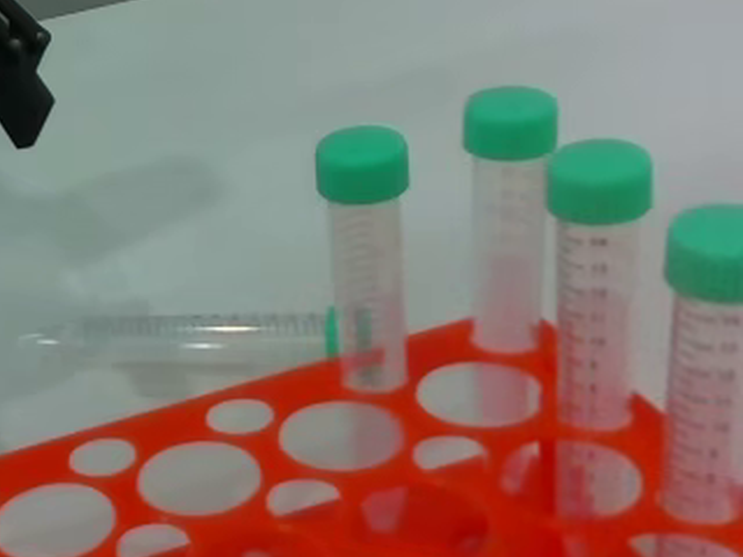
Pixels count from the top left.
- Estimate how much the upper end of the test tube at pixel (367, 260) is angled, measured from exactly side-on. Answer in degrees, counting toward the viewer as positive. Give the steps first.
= Ends: upper (360, 127); lower (373, 393)
Axis, lower to upper (right, down, forward): (-0.03, -0.80, -0.60)
Result: 36
